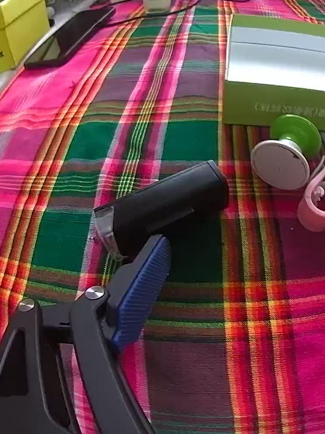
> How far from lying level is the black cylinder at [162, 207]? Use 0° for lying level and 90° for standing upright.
1 degree
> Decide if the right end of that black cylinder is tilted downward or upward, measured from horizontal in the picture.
Up
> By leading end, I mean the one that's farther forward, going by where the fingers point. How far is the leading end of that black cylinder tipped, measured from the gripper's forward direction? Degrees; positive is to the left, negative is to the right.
-55
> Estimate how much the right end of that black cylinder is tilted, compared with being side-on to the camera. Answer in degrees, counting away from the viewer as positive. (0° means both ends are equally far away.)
6
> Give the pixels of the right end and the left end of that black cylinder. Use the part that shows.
[225, 176] and [99, 238]
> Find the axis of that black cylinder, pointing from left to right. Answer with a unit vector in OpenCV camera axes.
x=0.89, y=-0.44, z=0.09
